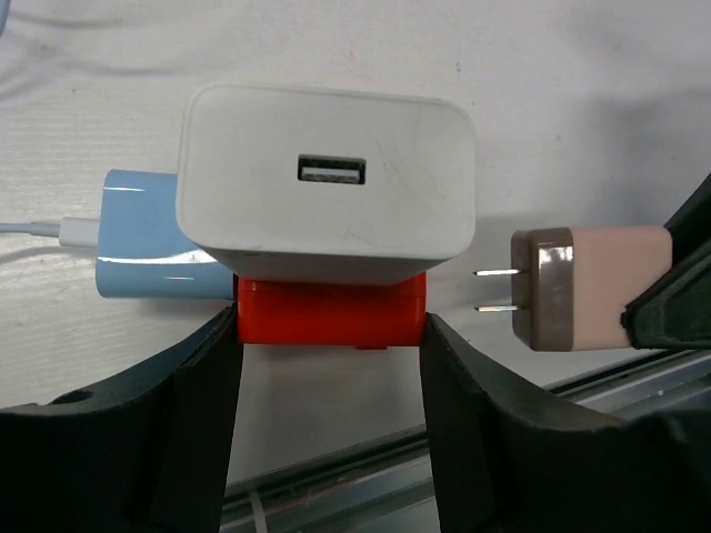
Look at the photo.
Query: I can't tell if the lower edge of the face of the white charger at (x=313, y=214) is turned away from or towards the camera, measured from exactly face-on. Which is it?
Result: towards
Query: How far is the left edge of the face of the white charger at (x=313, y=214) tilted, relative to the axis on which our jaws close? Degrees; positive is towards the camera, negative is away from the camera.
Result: 7
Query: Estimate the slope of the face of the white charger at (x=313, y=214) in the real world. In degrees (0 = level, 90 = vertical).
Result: 13°
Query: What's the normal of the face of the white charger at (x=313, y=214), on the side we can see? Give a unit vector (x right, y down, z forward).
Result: x=0.13, y=-0.10, z=-0.99
